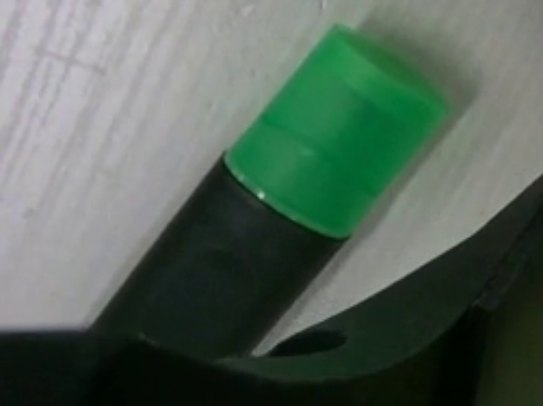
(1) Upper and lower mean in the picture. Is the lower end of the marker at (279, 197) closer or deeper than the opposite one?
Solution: deeper
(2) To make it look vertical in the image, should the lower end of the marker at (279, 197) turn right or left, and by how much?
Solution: turn it 39° right
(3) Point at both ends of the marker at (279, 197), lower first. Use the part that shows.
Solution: (144, 361) and (395, 55)
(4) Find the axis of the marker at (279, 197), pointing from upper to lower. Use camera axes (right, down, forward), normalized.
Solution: (-0.55, 0.74, 0.40)
